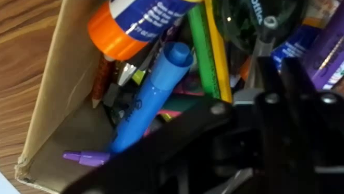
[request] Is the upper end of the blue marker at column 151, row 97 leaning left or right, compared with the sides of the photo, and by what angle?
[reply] 33° right
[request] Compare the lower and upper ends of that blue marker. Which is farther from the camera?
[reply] The lower end
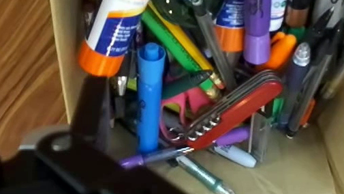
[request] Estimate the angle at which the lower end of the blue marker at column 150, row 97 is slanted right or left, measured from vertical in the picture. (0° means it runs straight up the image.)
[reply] 2° left
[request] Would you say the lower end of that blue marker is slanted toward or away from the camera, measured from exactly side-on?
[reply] Away from the camera
